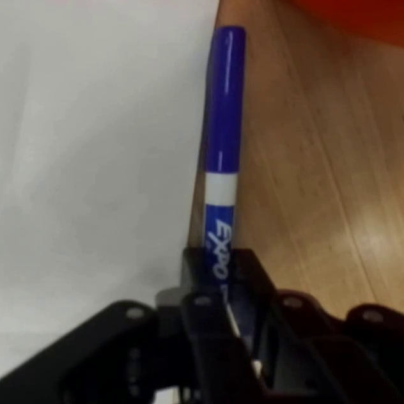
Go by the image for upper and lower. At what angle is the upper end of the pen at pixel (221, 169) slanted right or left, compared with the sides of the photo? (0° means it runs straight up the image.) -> 2° right
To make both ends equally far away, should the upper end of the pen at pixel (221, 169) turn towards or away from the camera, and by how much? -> turn it 1° away from the camera
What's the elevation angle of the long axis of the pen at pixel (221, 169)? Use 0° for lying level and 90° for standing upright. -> 4°
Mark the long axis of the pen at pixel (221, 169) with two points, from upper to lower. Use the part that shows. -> (226, 26) and (216, 302)
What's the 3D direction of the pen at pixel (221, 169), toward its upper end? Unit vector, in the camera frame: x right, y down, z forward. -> (0.03, -1.00, -0.08)
